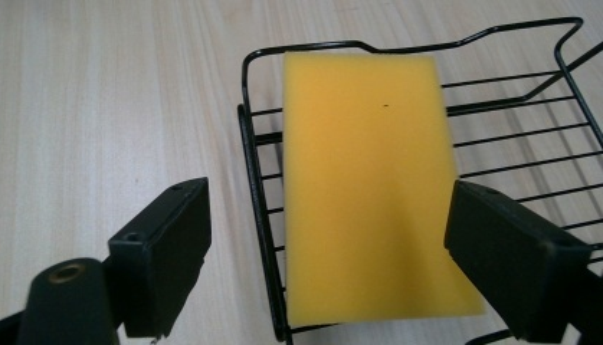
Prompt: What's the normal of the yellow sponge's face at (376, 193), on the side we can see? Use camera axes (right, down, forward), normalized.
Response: x=0.09, y=-0.31, z=-0.95

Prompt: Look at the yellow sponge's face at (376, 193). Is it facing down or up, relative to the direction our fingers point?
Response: up

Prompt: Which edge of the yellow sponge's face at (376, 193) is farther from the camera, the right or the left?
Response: the right edge

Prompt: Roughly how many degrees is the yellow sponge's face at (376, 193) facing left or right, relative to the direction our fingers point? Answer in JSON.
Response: {"direction": "right", "degrees": 5}

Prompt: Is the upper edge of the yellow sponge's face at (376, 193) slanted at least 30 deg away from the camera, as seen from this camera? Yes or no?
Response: no

